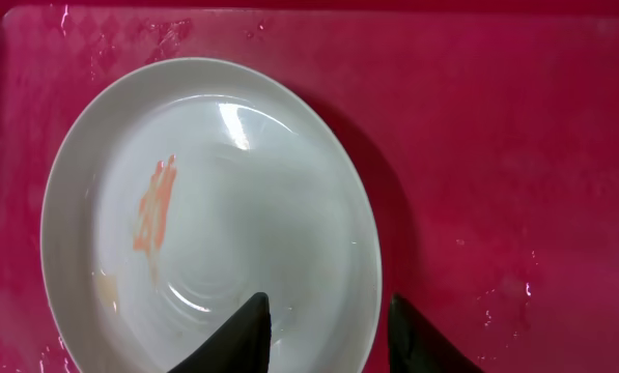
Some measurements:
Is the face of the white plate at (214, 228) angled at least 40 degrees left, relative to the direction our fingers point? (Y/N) N
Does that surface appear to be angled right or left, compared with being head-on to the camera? left
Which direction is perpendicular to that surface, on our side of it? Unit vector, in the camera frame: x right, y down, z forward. x=-0.36, y=0.04, z=-0.93
